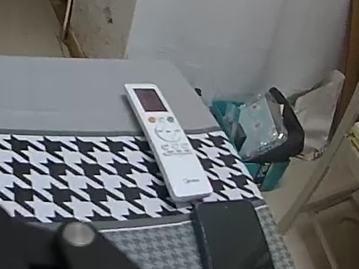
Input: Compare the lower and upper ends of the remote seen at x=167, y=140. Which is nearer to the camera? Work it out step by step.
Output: Ends: upper x=135, y=78; lower x=195, y=203
Axis, lower to upper (right, down, forward): x=-0.41, y=-0.65, z=0.64
Result: Lower.
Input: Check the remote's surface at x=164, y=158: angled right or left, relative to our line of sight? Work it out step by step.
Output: Normal (right, down, forward): x=0.34, y=-0.76, z=-0.56
Result: Right.
